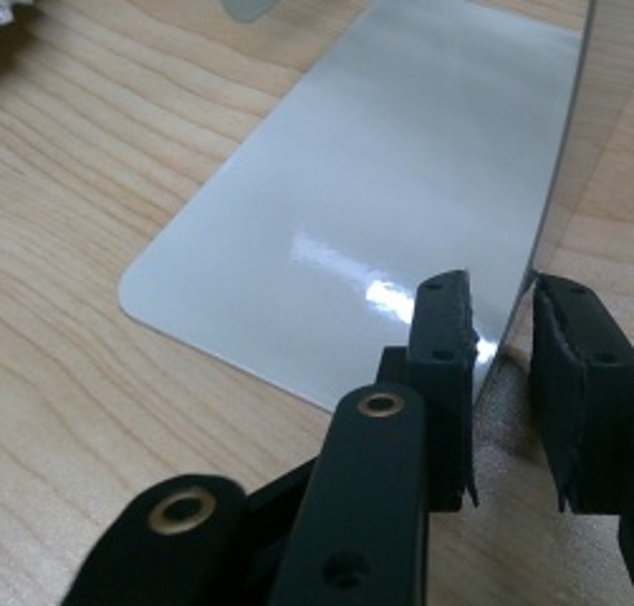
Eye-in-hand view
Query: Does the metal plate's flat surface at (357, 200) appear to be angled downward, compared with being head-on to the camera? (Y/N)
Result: N
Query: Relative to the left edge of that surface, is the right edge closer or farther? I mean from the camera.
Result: closer
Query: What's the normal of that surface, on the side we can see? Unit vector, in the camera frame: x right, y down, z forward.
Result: (-0.21, -0.51, -0.84)
